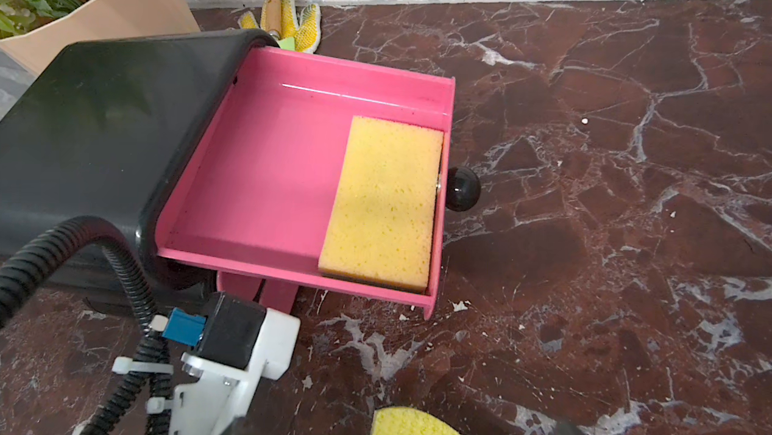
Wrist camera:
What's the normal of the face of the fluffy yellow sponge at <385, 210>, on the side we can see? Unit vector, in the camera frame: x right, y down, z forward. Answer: x=0.06, y=-0.46, z=-0.89
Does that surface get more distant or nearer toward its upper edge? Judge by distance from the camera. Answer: More distant.
